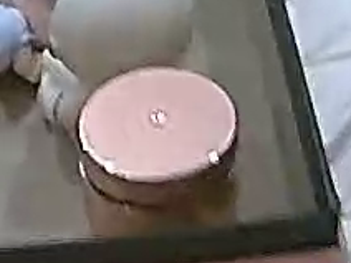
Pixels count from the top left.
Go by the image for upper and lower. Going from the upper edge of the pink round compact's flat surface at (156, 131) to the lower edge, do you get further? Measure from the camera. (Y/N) N
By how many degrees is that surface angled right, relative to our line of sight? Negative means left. -4
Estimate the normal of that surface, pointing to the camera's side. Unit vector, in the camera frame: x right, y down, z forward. [-0.04, -0.68, -0.73]
